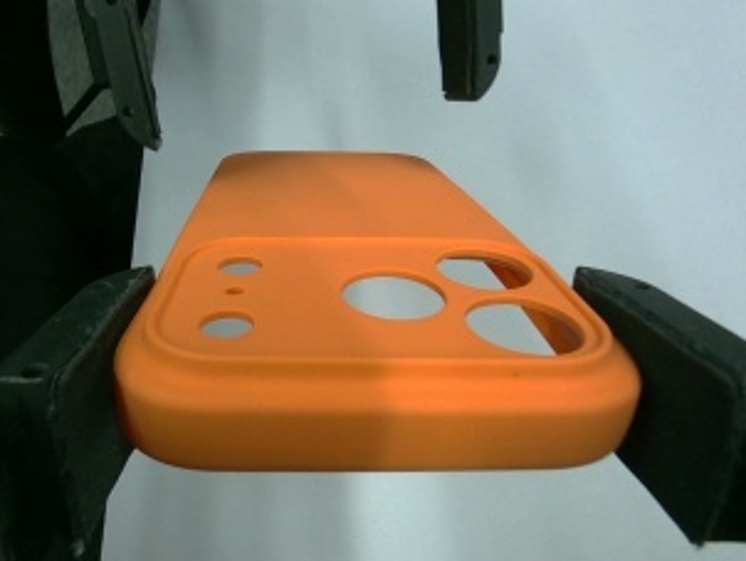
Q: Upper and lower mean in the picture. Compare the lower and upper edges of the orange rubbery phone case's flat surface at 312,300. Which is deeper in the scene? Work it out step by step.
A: Normal (right, down, forward): x=0.08, y=-0.87, z=-0.49
Result: Upper.
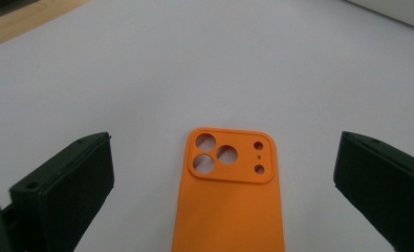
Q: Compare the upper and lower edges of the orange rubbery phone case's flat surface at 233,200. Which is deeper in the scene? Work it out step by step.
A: Normal (right, down, forward): x=0.03, y=-0.50, z=-0.86
Result: Upper.
